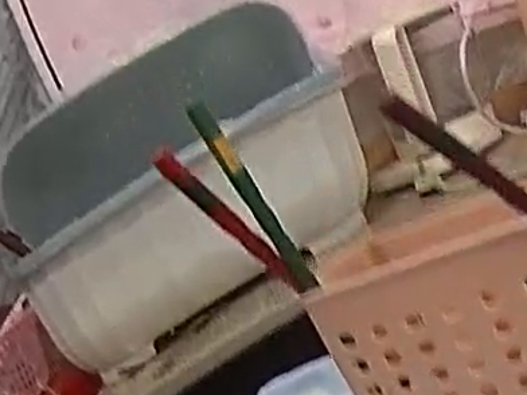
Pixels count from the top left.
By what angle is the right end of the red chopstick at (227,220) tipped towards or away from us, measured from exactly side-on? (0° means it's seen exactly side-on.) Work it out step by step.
Ends: right (300,286); left (155,154)
Axis, left to right (right, down, forward): (0.71, 0.68, 0.21)
Result: 11 degrees away.
